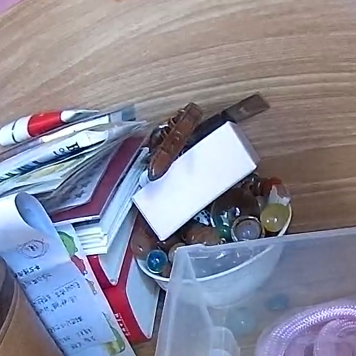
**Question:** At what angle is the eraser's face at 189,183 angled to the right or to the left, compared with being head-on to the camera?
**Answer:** 8° to the left.

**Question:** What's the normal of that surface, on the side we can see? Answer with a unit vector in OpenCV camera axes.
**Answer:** x=-0.17, y=0.16, z=-0.97

